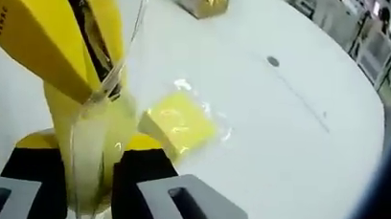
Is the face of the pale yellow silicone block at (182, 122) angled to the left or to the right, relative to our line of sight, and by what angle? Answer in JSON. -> {"direction": "right", "degrees": 21}
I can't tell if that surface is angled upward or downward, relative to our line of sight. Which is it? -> Up
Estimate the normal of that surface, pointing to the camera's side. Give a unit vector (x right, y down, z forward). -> [0.34, -0.56, -0.76]
